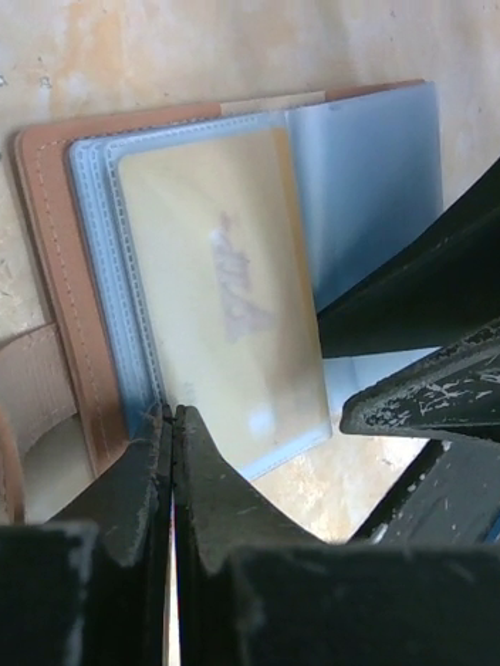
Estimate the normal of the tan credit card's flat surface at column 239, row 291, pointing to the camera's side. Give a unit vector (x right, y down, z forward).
x=0.66, y=0.07, z=-0.75

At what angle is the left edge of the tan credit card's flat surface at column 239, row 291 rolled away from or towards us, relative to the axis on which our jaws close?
34° towards us

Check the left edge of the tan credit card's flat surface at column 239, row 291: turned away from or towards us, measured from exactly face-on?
Towards us

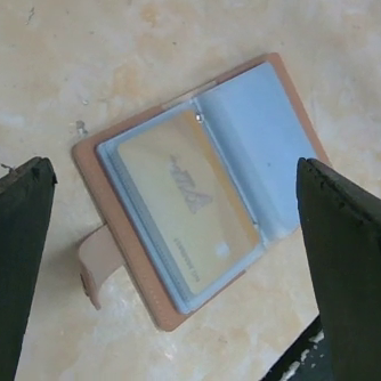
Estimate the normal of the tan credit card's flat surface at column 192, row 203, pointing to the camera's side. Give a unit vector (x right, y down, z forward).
x=0.52, y=-0.14, z=-0.85

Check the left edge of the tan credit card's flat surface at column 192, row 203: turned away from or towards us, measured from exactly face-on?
Towards us

